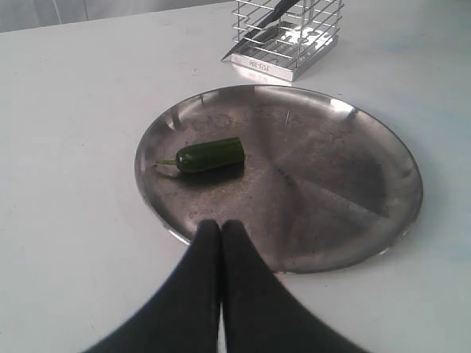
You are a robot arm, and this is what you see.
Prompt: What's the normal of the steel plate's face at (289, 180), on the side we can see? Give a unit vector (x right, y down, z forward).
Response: [0.04, -0.74, -0.67]

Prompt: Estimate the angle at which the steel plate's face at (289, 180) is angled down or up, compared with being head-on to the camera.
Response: up by 48 degrees

